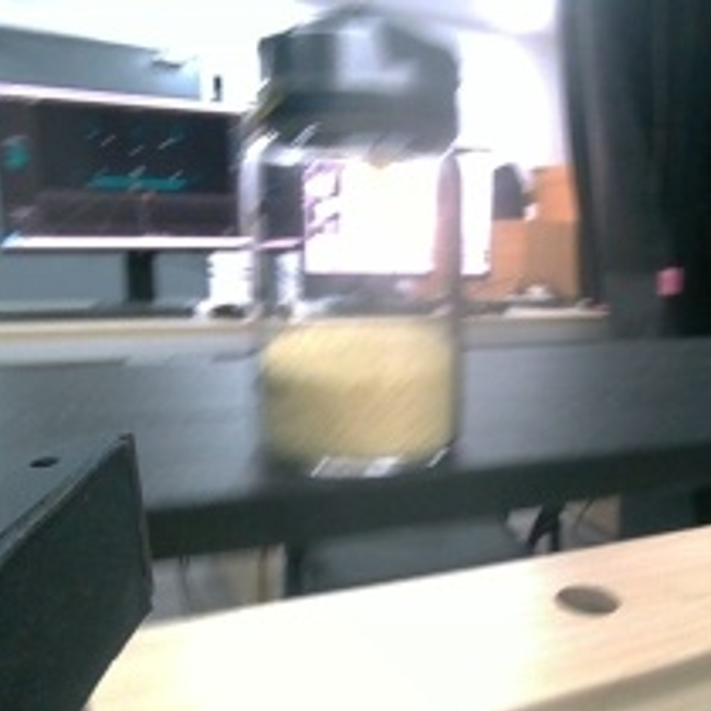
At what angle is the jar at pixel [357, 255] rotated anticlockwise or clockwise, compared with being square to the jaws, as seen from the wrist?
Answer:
1 degree clockwise
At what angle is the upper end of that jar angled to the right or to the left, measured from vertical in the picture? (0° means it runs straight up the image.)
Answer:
0 degrees
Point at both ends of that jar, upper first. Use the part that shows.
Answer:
[358, 8] and [357, 476]
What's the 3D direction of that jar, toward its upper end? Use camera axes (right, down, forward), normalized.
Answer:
x=0.00, y=-0.99, z=-0.16
